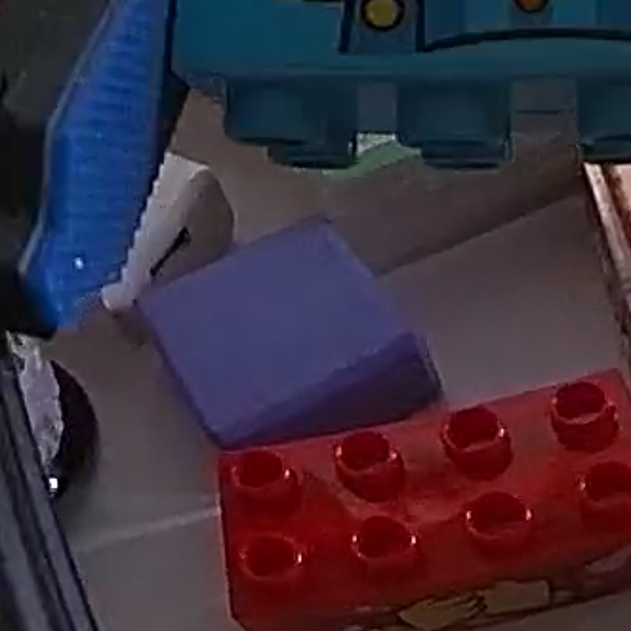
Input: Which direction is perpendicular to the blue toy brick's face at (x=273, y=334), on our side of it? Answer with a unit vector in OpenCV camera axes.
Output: [-0.26, -0.58, -0.78]
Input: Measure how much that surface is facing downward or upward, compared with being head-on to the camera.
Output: 36 deg up
